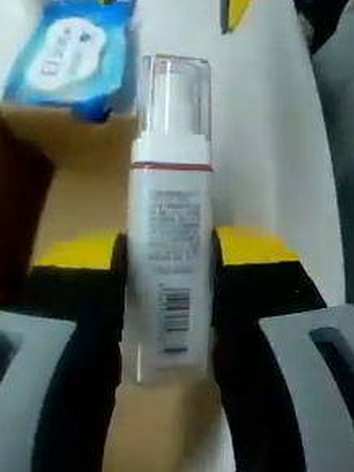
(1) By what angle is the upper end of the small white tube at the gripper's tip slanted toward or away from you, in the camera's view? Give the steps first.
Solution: Ends: upper x=170, y=56; lower x=167, y=384
Axis, lower to upper (right, down, forward): x=0.01, y=-1.00, z=0.01
Result: 4 deg away from me
